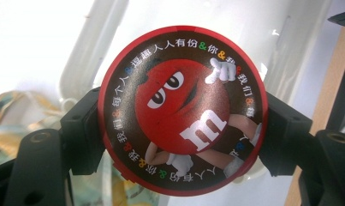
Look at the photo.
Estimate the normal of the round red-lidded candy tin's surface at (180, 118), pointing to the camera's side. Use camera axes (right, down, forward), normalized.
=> [0.03, 0.07, -1.00]
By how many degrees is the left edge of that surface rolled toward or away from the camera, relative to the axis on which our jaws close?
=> Away from the camera by 1°.
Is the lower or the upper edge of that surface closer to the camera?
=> The upper edge.
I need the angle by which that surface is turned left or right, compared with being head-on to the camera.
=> Right by 4°.
